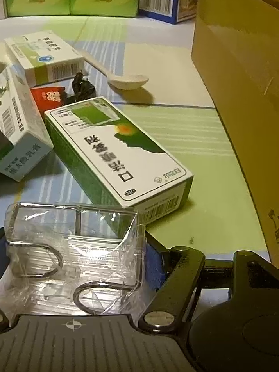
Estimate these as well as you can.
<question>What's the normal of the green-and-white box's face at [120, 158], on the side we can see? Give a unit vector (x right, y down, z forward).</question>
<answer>(0.12, -0.69, -0.72)</answer>
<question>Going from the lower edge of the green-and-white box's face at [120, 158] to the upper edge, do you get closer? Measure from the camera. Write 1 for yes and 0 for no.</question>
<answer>0</answer>
